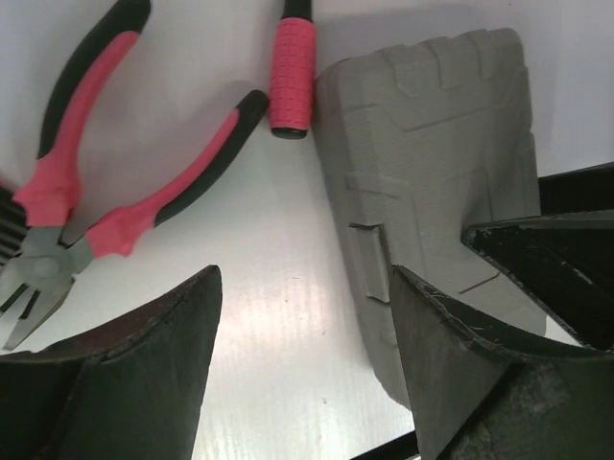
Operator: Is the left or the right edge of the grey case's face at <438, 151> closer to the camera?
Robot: Left.
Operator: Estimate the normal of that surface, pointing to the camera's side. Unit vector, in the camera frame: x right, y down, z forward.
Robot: [0.35, 0.16, -0.92]
